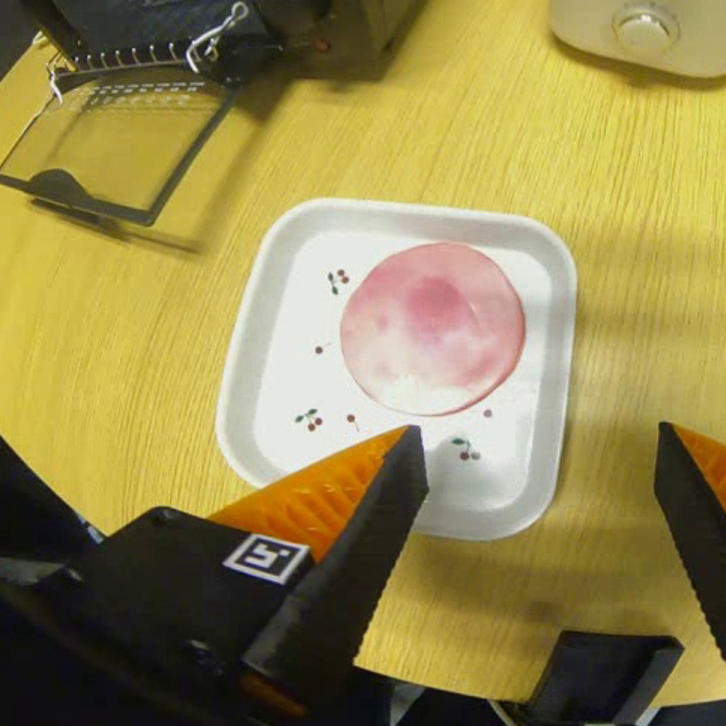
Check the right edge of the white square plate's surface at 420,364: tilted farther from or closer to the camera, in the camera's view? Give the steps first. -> Normal (right, down, forward): x=-0.38, y=-0.14, z=-0.92
Result: closer to the camera
